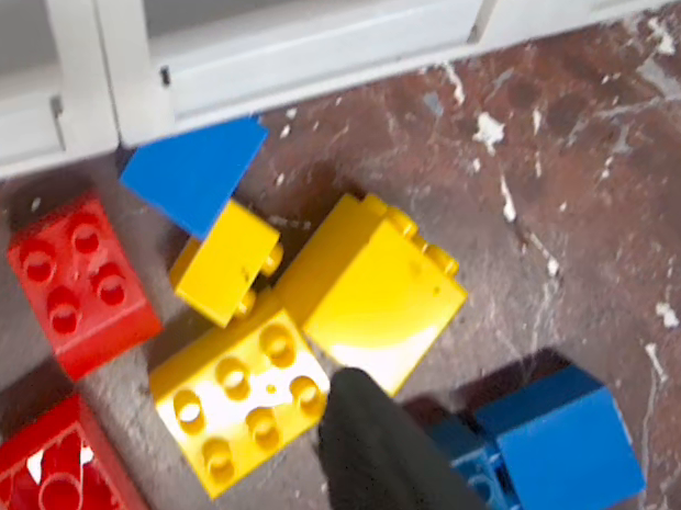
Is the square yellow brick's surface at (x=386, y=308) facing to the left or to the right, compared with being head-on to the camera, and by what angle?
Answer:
23° right
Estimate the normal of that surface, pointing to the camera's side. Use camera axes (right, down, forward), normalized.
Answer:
[0.33, 0.26, -0.91]
